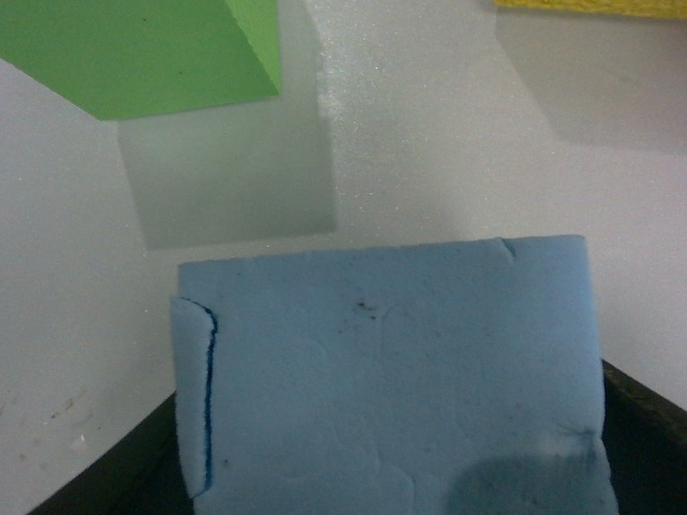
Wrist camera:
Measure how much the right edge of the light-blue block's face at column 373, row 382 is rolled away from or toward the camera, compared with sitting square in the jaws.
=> toward the camera by 4 deg
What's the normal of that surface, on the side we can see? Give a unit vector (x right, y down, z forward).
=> x=-0.07, y=-0.12, z=-0.99
